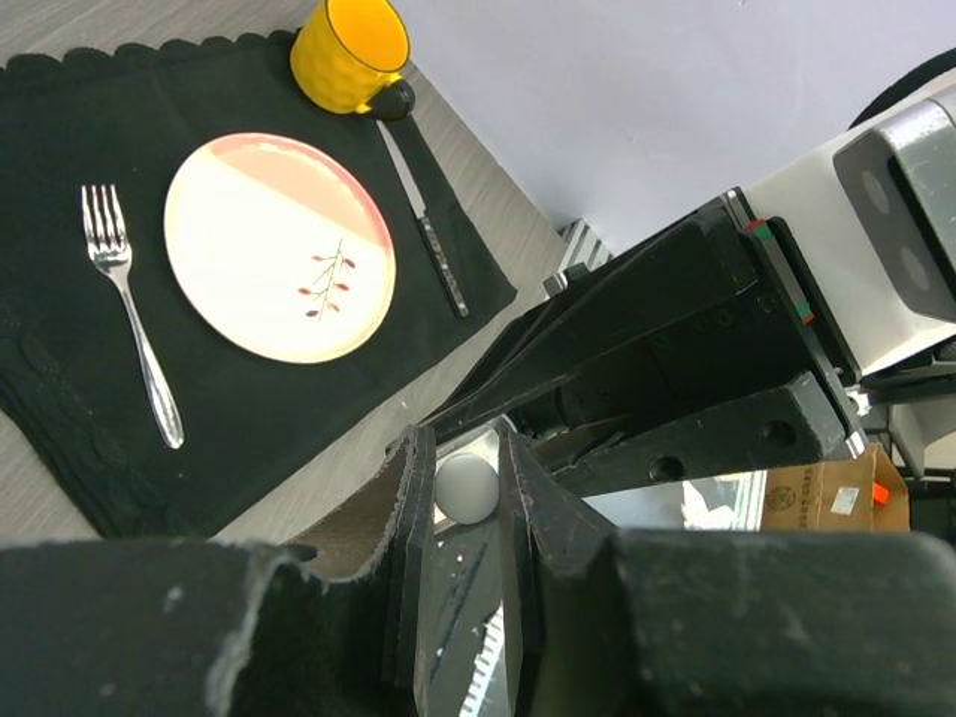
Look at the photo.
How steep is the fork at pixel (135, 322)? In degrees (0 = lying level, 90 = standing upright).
1 degree

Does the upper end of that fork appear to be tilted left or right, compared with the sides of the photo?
Left

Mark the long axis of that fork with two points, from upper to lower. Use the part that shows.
(88, 185) and (178, 448)

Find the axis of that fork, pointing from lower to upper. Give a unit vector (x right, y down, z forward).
(-0.32, -0.95, -0.01)

